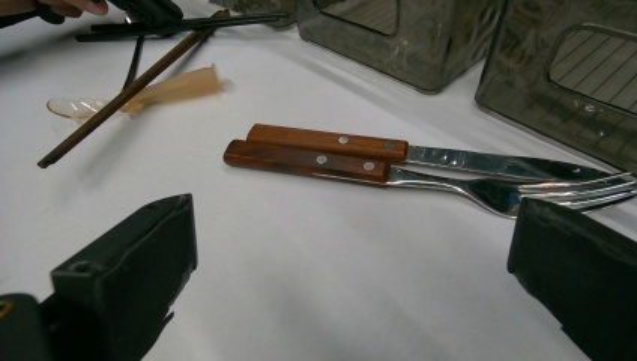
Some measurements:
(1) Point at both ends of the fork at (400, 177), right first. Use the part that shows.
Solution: (633, 212) and (224, 151)
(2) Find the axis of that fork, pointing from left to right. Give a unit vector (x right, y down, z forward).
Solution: [0.96, 0.16, -0.23]
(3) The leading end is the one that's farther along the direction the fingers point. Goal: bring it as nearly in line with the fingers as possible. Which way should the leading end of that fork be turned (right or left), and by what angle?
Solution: Turn it right by 74 degrees.
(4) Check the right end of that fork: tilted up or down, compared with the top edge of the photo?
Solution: Down.
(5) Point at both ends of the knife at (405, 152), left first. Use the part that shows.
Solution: (247, 130) and (607, 180)
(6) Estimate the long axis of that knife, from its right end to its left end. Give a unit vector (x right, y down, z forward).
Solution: [-0.96, -0.16, 0.23]
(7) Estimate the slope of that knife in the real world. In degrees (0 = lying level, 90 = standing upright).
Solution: 3 degrees.
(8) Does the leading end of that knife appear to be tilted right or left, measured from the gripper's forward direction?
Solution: Left.
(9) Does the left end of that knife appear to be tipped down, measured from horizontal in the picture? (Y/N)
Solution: N
